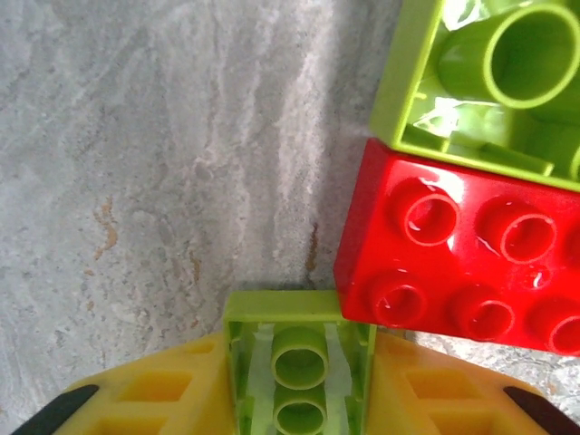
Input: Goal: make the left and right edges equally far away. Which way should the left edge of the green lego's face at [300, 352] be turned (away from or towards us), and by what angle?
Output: 0 degrees
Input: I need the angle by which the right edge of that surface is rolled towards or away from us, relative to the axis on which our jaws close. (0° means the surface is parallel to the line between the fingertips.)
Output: 0 degrees
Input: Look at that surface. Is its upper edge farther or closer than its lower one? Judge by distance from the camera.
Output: closer
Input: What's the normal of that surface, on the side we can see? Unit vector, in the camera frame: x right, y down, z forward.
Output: x=-0.03, y=0.38, z=-0.93
